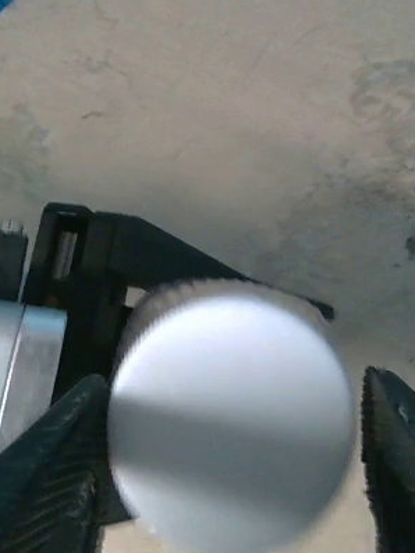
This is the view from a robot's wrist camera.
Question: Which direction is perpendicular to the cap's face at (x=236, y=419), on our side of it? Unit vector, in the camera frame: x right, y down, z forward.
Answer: [0.01, 0.04, -1.00]

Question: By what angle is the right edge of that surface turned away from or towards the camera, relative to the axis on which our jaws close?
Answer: 4° away

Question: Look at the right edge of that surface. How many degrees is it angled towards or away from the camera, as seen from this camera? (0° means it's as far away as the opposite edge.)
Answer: 4° away

